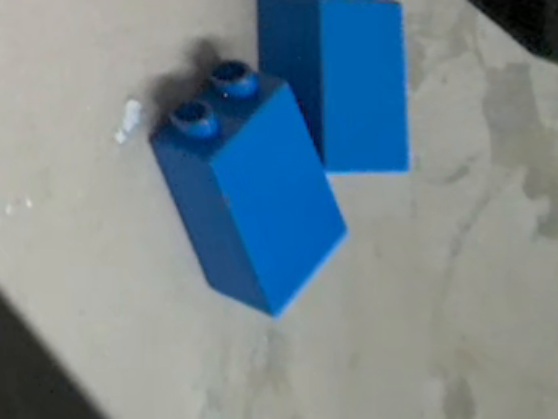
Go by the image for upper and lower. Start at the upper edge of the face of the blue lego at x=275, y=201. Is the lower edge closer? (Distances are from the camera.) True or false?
False.
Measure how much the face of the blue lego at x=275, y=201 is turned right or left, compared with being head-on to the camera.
Right by 54 degrees.
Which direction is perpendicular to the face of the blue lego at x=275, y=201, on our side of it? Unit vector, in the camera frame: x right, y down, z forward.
[0.79, 0.22, -0.57]
